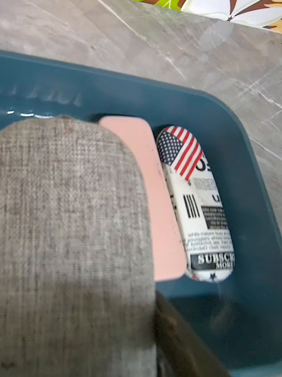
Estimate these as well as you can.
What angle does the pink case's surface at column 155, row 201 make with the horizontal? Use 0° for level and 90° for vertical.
0 deg

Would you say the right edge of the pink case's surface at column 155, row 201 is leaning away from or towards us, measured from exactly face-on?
away from us

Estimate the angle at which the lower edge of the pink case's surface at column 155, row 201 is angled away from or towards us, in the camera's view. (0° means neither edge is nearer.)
20 deg towards us

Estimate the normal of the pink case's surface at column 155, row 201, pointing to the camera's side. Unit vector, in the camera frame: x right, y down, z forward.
[0.51, -0.32, -0.79]

